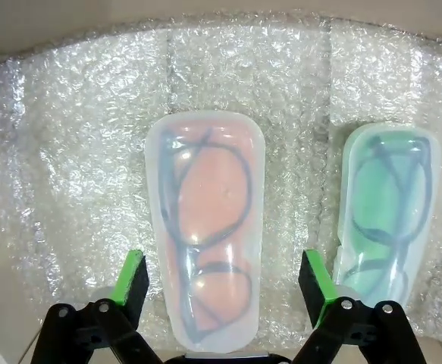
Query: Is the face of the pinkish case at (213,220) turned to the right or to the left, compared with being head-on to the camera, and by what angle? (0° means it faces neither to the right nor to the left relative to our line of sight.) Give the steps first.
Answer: Normal (right, down, forward): x=-0.04, y=0.31, z=-0.95
Result: left by 4 degrees
